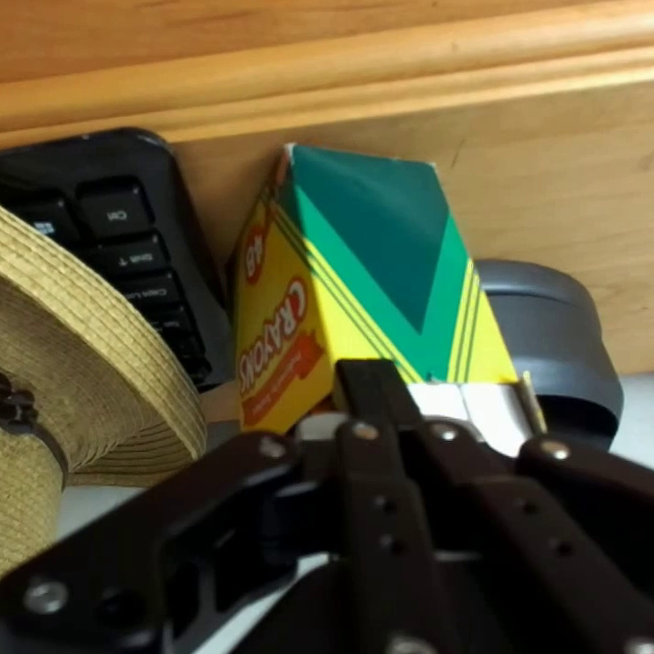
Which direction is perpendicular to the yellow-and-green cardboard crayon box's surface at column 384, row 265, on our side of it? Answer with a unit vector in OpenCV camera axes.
x=0.37, y=-0.57, z=-0.73
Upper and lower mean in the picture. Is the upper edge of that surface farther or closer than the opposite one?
farther
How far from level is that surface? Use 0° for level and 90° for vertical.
88 degrees
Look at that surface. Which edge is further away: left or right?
the right edge
